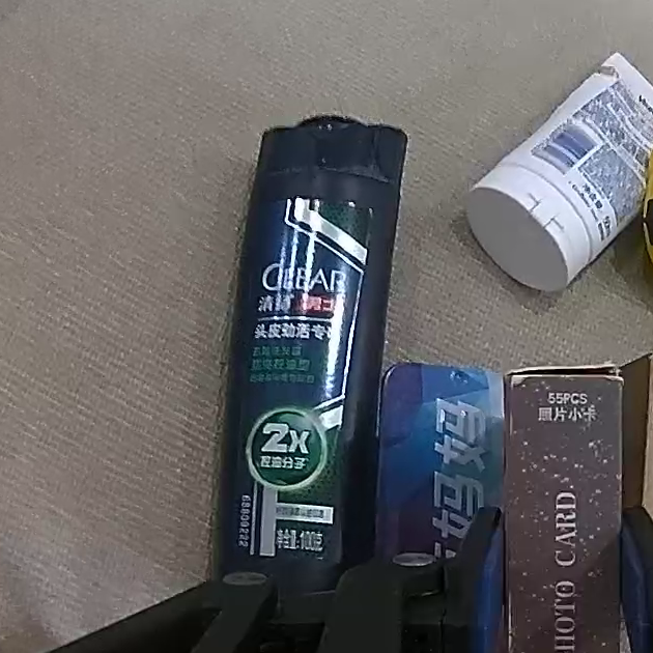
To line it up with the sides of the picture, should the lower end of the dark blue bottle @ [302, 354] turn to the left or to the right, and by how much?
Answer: turn it to the right by 5°
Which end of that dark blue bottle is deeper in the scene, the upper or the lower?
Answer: the upper end
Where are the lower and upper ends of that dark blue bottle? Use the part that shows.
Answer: [293, 592] and [331, 116]
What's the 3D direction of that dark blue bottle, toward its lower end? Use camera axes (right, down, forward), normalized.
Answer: x=-0.07, y=0.93, z=-0.35
